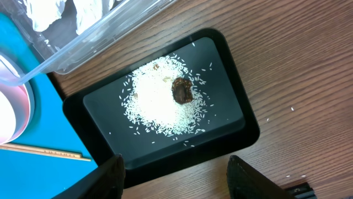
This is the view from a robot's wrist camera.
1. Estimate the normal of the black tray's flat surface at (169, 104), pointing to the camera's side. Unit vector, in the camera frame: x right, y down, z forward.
[-0.08, 0.29, -0.95]
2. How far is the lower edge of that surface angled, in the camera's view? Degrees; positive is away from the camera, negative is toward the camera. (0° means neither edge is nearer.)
18
